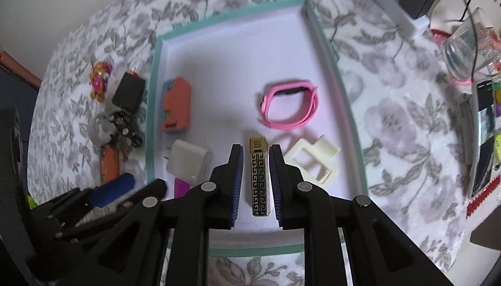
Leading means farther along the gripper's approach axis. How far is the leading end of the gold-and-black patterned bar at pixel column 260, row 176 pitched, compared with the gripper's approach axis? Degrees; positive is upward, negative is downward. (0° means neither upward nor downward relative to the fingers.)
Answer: 55
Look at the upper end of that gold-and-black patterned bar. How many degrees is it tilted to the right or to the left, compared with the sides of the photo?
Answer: Left by 4 degrees.
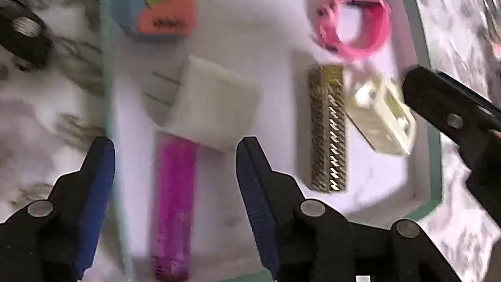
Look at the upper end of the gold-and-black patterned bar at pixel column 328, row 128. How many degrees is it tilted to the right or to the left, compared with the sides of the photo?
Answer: Left by 2 degrees.
